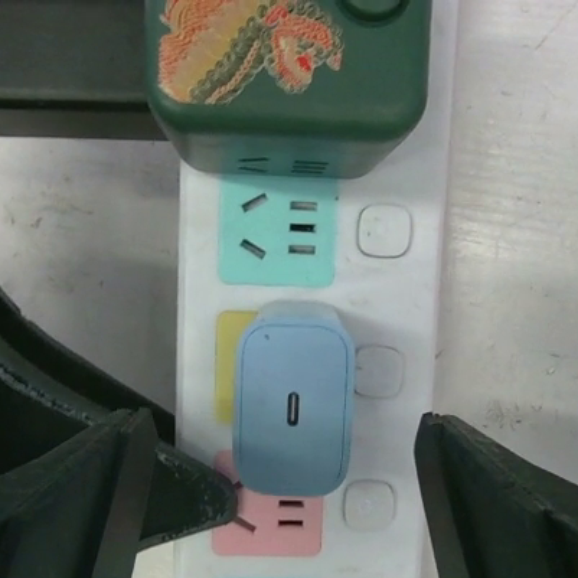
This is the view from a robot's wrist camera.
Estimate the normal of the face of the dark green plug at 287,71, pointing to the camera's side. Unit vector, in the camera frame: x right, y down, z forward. x=0.06, y=0.10, z=-0.99
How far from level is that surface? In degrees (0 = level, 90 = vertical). 21°.
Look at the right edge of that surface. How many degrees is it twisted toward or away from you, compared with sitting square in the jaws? Away by 4°.
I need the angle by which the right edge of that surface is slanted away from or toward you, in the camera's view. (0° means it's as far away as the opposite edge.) Away by 4°.
